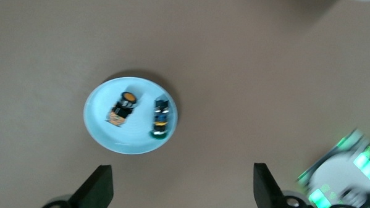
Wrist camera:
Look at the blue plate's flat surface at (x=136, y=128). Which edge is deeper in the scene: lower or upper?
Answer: Lower.
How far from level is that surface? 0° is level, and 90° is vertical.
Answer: 1°.
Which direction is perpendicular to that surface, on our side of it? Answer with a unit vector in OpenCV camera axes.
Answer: x=0.07, y=0.48, z=-0.87
